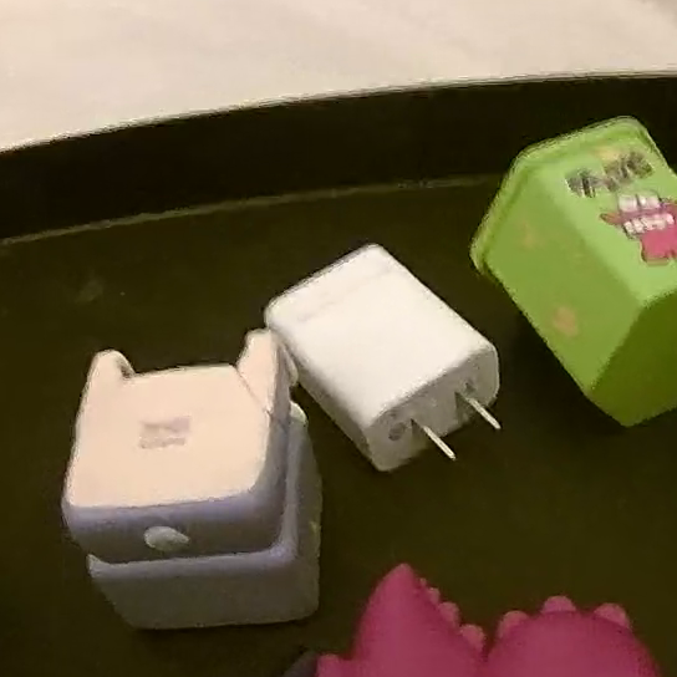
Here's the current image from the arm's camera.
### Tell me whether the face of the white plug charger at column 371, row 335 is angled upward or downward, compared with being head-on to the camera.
upward

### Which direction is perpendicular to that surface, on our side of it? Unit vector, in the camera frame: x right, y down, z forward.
[-0.19, -0.66, -0.72]

